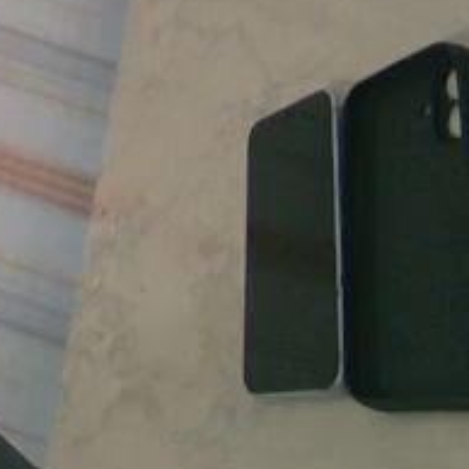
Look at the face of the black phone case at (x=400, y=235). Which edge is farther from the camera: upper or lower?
the upper edge
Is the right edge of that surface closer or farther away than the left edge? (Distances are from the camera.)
closer
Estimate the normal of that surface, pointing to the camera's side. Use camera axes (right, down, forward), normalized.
(-0.82, -0.26, -0.51)
